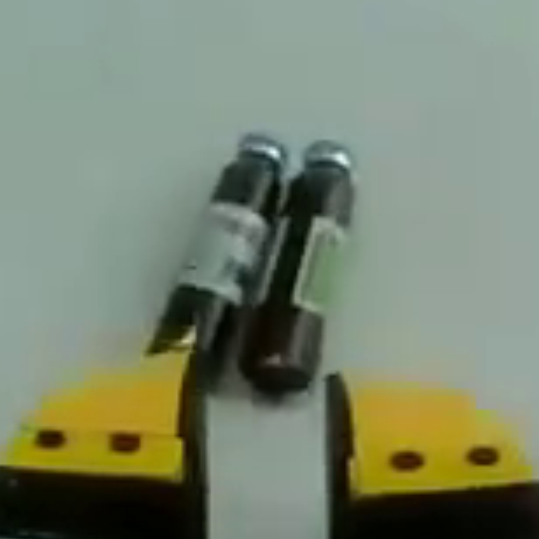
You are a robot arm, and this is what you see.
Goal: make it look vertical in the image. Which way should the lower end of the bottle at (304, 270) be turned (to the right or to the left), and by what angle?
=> turn it 14° right
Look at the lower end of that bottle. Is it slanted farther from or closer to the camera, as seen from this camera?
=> closer
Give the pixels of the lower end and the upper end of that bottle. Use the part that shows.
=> (272, 395) and (334, 144)
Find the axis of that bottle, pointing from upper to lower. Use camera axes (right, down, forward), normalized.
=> x=-0.24, y=0.89, z=-0.39
